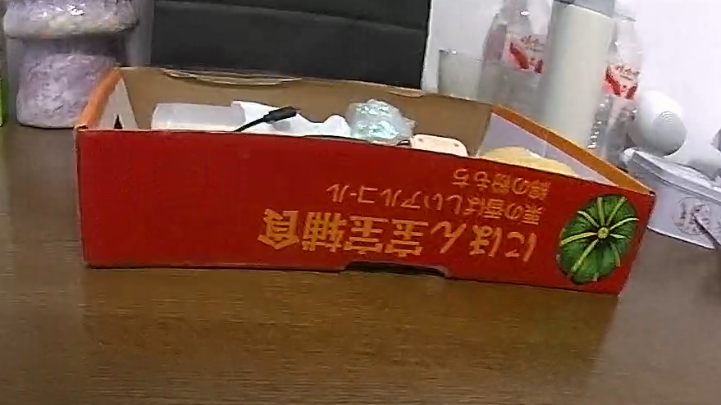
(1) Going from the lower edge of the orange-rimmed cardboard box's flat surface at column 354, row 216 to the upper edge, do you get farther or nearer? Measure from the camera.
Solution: Nearer.
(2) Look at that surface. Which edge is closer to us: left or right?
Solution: Left.
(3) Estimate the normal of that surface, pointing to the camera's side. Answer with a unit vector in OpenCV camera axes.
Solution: (0.26, 0.41, -0.88)
